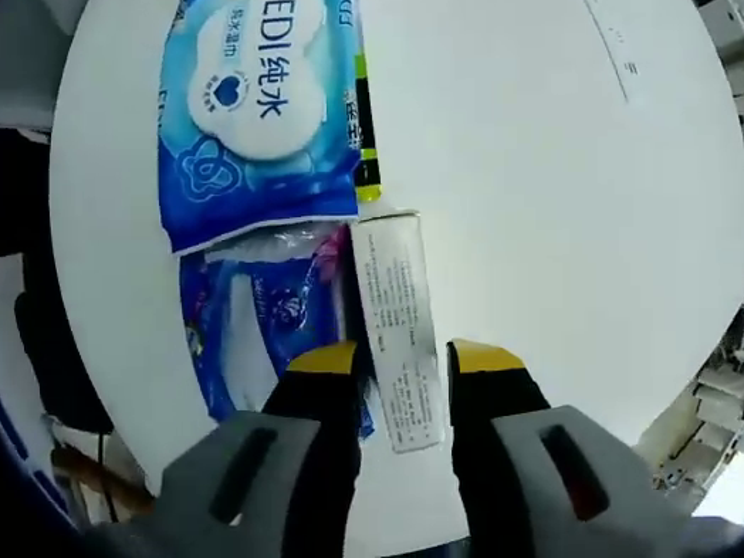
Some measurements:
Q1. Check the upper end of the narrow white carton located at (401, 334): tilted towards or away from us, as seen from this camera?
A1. Towards us.

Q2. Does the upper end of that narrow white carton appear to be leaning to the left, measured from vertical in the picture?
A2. Yes.

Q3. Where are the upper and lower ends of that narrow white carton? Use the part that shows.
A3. (381, 215) and (423, 450)

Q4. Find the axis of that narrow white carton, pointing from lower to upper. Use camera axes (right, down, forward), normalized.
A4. x=-0.16, y=-0.97, z=-0.17

